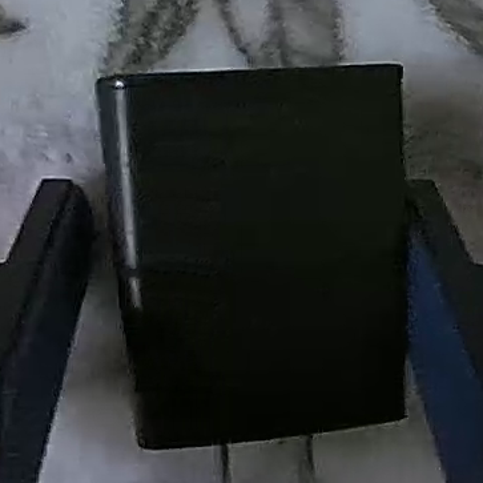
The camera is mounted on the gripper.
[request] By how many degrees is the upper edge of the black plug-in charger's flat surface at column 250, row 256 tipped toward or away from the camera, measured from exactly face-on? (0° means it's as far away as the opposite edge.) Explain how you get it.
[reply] Normal (right, down, forward): (0.12, 0.21, -0.97)
Result: 13 degrees toward the camera
